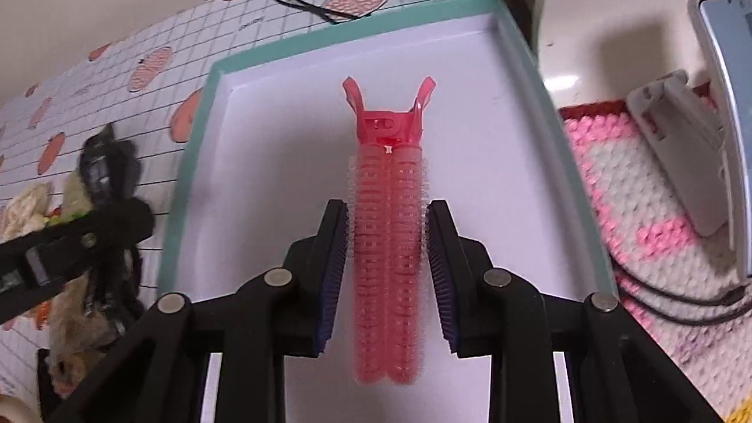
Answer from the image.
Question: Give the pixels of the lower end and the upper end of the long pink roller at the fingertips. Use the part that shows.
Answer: (383, 383) and (391, 77)

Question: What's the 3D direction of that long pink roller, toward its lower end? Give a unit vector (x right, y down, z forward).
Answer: (-0.03, 1.00, 0.02)

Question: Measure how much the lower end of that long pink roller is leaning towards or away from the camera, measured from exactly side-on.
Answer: 5 degrees away from the camera.

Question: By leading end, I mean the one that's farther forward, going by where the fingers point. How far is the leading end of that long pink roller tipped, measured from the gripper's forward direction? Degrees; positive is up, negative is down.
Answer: 61

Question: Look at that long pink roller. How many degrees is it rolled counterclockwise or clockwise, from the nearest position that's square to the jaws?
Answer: 2 degrees clockwise.

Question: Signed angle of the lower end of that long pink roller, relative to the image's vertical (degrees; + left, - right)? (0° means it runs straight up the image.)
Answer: 2

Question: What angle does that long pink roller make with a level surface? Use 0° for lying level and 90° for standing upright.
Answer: 22 degrees.

